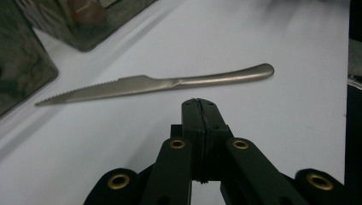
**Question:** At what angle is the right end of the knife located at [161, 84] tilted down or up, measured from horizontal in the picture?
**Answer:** Up by 6°

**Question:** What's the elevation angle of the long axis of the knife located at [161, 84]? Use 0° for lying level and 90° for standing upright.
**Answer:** 1°

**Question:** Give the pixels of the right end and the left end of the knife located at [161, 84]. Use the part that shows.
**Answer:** [273, 73] and [34, 98]

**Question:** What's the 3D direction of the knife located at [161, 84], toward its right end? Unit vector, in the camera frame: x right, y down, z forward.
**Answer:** x=0.98, y=-0.12, z=0.16

